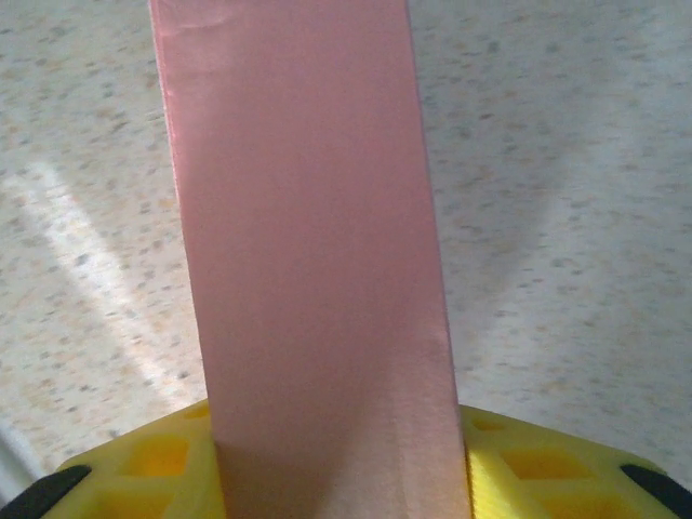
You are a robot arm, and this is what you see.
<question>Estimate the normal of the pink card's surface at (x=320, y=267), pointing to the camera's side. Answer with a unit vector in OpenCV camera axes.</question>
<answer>(-0.03, 0.03, -1.00)</answer>
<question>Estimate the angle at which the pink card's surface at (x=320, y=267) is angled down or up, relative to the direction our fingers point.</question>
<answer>24 deg up</answer>
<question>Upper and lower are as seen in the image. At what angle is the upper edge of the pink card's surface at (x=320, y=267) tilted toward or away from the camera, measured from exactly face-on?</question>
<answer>3 deg toward the camera</answer>
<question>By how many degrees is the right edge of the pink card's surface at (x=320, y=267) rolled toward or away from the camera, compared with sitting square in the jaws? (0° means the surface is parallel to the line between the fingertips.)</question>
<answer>1 deg toward the camera</answer>
